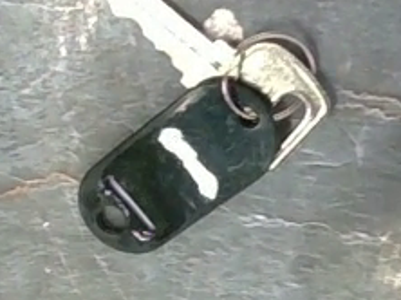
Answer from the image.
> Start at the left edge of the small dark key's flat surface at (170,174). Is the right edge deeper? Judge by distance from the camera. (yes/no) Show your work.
Normal (right, down, forward): x=-0.27, y=0.34, z=-0.90
Result: no
